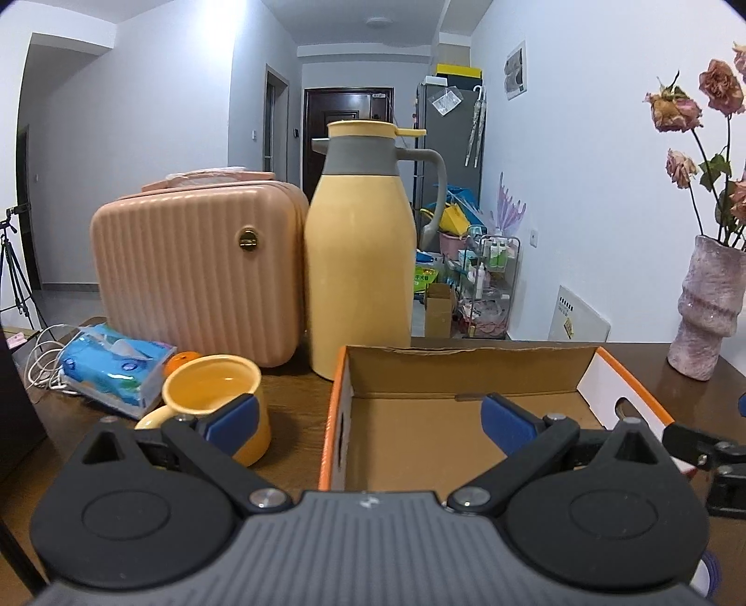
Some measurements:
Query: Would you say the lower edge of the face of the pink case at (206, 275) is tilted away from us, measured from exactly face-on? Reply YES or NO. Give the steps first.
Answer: Normal (right, down, forward): (0.01, 0.37, -0.93)
Result: YES
